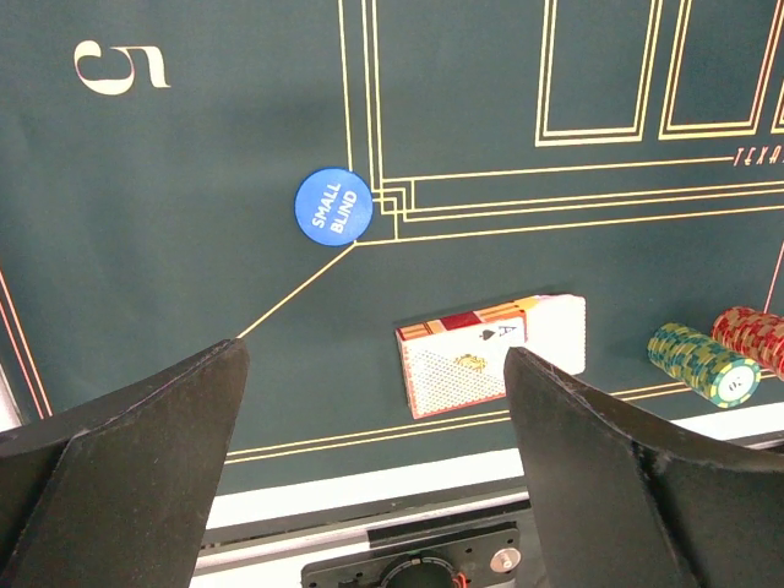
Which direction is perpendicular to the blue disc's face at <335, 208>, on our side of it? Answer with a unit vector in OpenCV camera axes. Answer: [0.21, 0.34, -0.92]
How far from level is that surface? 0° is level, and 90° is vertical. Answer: 1 degree.
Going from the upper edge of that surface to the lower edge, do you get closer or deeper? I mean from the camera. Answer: Deeper.
